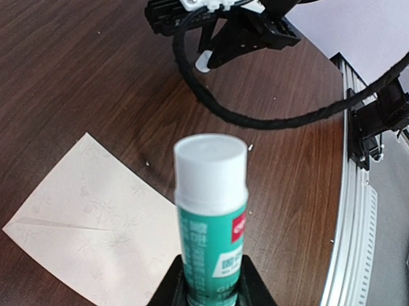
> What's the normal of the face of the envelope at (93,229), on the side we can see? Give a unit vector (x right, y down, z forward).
(0.45, -0.33, -0.83)
